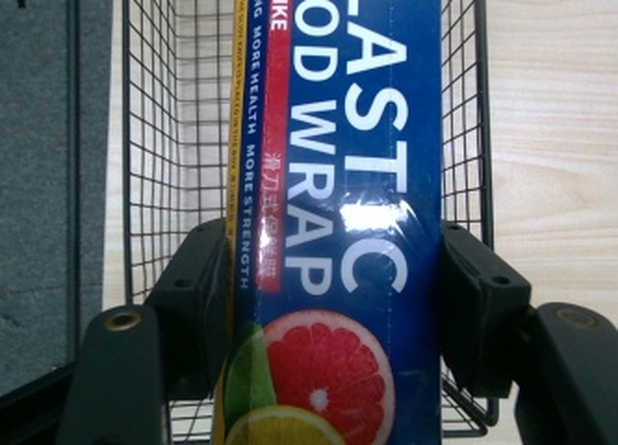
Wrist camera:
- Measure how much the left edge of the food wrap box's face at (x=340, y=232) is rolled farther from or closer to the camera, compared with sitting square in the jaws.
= Closer by 5 degrees.
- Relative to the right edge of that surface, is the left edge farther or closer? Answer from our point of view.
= Closer.
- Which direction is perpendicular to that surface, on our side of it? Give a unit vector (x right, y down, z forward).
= (0.15, -0.12, -0.98)
